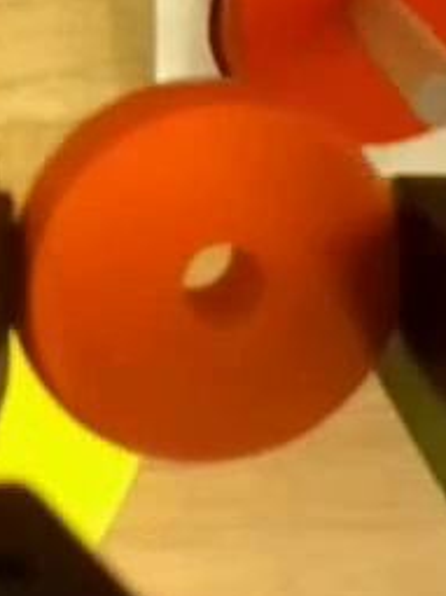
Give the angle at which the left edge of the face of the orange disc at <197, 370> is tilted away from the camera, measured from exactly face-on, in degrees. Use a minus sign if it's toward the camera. -14
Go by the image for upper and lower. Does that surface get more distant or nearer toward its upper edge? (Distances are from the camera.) Nearer
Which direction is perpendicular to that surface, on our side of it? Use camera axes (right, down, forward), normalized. [0.25, 0.28, -0.93]
